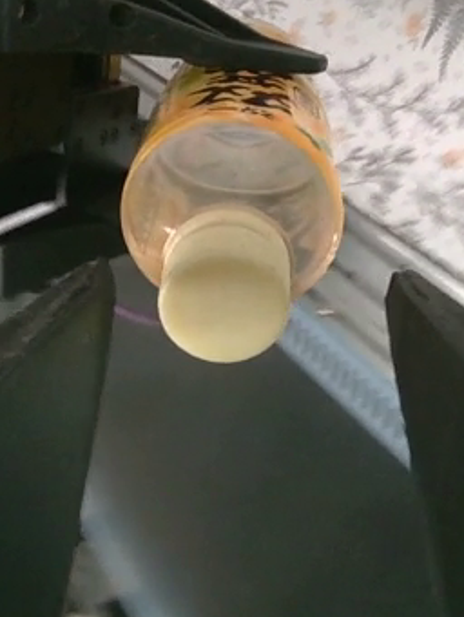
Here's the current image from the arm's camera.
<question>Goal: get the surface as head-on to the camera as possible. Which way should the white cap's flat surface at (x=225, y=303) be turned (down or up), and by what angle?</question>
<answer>Turn it 23° up.</answer>
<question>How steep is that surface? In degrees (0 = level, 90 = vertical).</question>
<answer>50°.</answer>
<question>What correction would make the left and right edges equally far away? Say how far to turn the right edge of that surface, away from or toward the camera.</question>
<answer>Turn it 2° away from the camera.</answer>
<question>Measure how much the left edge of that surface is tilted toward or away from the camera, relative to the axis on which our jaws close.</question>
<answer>0°.</answer>
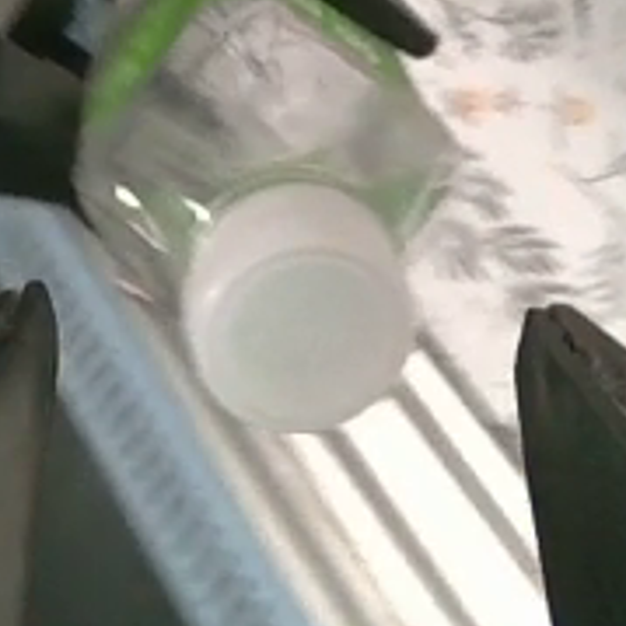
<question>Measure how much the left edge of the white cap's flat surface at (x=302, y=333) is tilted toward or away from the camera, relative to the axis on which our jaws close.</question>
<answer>6° toward.</answer>
